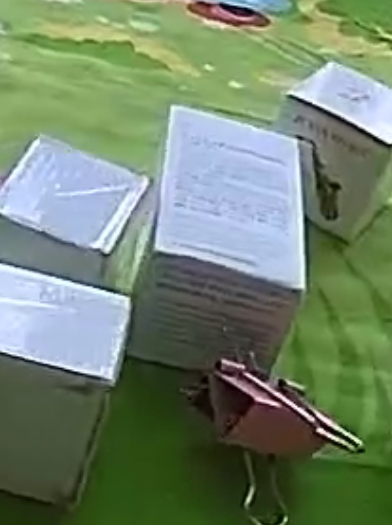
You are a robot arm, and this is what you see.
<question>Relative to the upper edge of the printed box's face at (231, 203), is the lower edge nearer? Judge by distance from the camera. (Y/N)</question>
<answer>Y</answer>
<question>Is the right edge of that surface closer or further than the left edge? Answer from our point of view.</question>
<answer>Further.</answer>
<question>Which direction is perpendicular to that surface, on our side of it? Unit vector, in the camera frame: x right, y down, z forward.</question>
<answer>(0.27, -0.77, -0.57)</answer>
